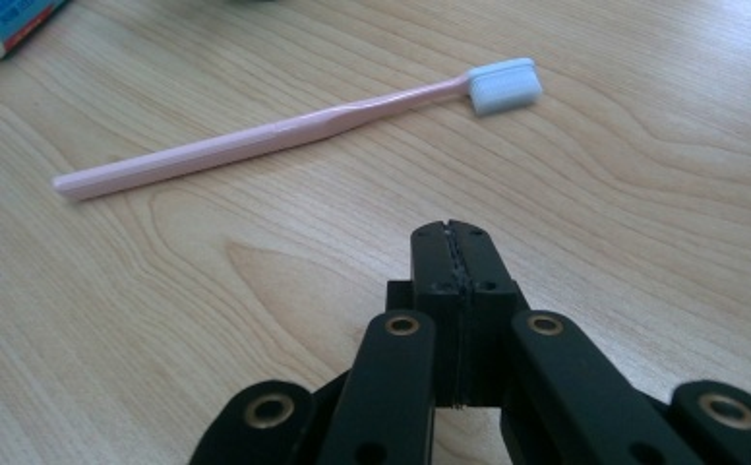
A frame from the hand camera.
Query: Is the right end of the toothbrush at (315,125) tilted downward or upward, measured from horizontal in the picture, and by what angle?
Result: 15 deg upward
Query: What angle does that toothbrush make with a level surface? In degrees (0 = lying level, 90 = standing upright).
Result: 1 deg
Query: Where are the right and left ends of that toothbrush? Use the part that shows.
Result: (538,68) and (56,193)
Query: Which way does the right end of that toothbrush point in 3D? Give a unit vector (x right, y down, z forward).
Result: x=0.96, y=-0.26, z=-0.04
